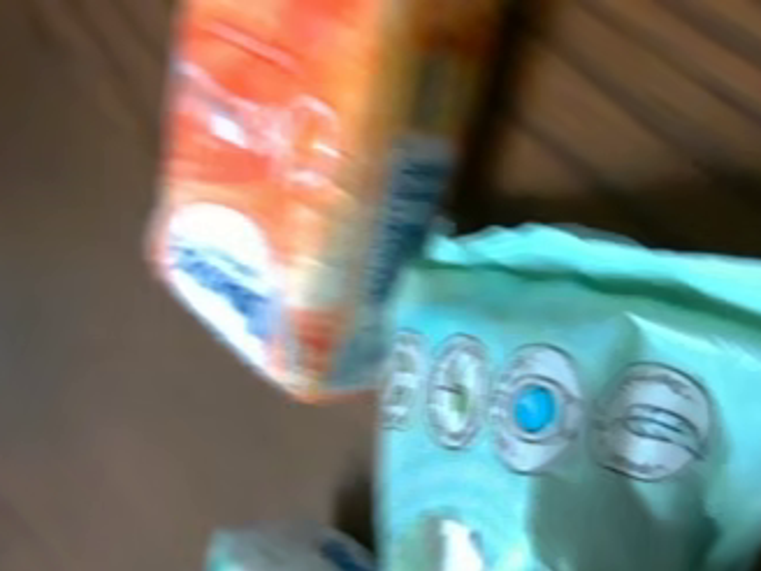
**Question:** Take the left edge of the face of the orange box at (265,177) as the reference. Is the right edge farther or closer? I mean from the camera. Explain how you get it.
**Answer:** Normal (right, down, forward): x=-0.72, y=0.06, z=-0.69
Result: Closer.

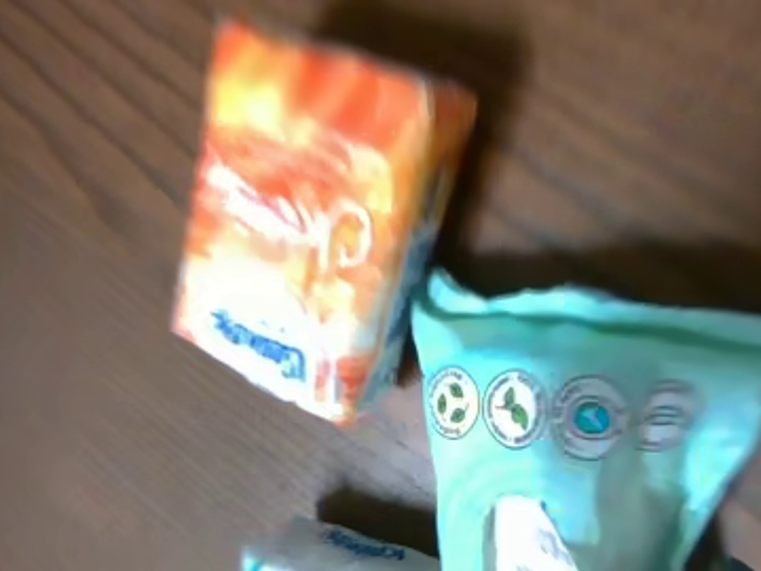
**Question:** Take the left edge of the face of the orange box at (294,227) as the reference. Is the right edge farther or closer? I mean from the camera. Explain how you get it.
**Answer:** Normal (right, down, forward): x=-0.56, y=0.12, z=-0.82
Result: Closer.

